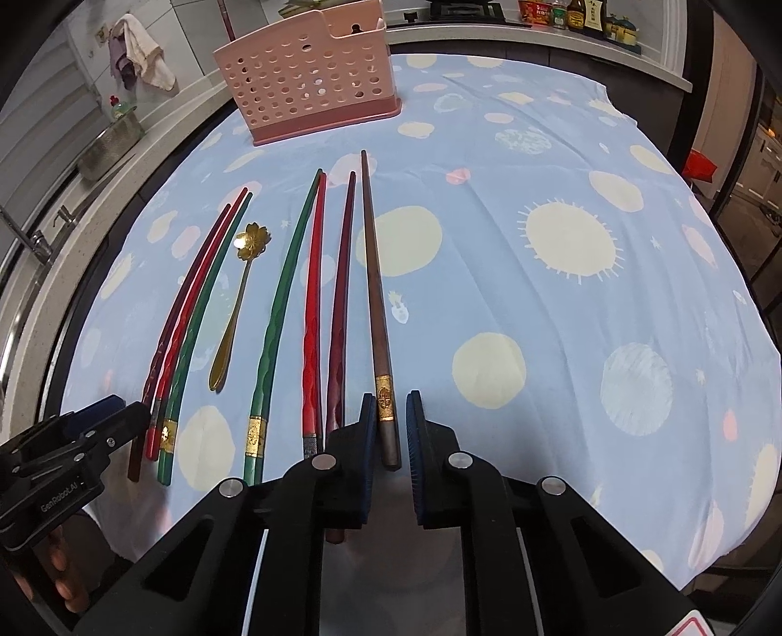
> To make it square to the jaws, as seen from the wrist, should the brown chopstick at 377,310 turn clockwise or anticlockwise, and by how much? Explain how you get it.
Ends: upper 364,150; lower 392,471
Axis, lower to upper (right, down, forward): x=-0.10, y=-0.85, z=0.52
Fingers: x=0.00, y=-0.22, z=0.98
Result: Turn it clockwise by 8 degrees
